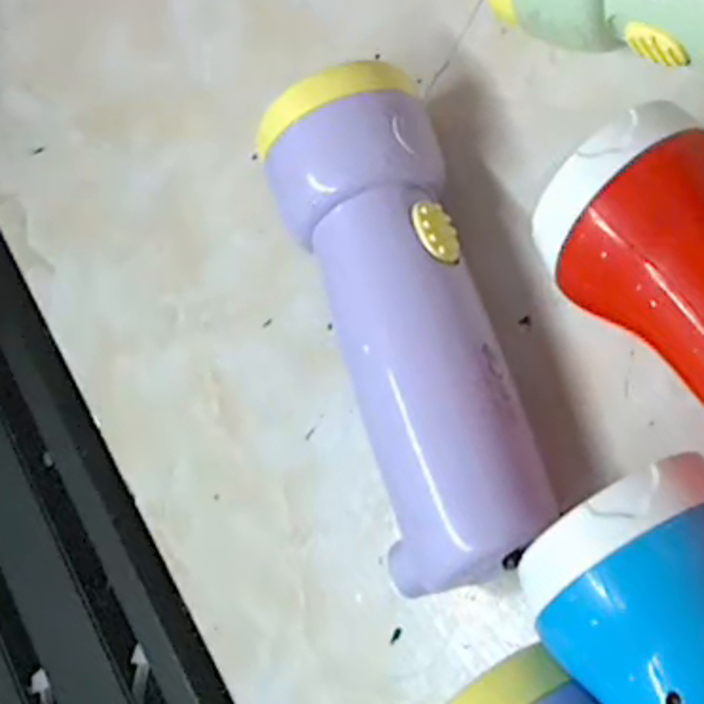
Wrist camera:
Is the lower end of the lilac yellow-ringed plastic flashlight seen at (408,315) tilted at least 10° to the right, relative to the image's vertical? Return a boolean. true
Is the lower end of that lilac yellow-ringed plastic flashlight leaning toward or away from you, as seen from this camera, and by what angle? toward me by 19°
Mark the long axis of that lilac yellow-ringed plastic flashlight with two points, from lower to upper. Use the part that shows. (496,571) and (324,70)
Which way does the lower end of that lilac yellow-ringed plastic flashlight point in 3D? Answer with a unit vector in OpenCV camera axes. x=0.32, y=0.90, z=-0.31
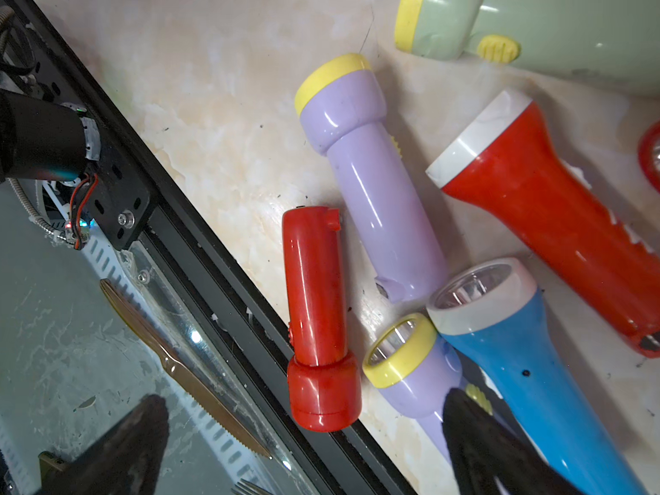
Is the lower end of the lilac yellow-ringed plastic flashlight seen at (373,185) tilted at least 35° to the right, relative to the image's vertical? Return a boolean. false
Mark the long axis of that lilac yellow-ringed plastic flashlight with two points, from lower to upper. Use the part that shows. (422,297) and (321,66)
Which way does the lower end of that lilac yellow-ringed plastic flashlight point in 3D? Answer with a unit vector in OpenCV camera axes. x=0.43, y=0.90, z=0.08
